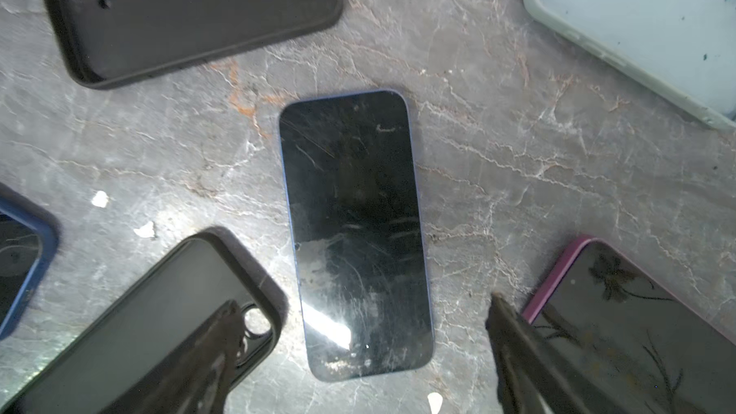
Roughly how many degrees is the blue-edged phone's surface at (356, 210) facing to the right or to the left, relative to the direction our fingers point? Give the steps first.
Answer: Normal (right, down, forward): [0.04, 0.21, -0.98]
Fingers: [-0.03, -0.59, 0.81]
Result: 1 degree to the right
